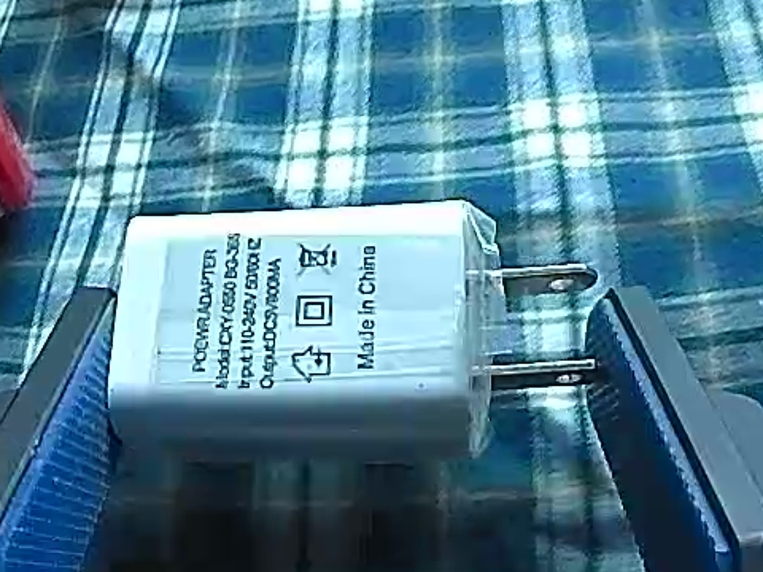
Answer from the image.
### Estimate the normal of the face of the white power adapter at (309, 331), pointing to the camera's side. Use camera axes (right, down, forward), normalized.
x=-0.10, y=-0.39, z=-0.92

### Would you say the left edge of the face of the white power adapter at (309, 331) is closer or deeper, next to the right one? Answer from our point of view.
Deeper

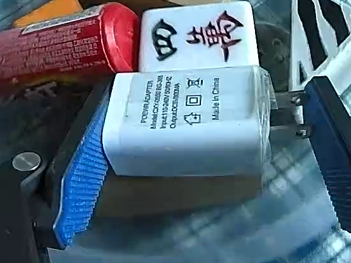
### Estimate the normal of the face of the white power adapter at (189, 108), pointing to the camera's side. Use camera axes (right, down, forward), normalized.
x=-0.19, y=-0.49, z=-0.85

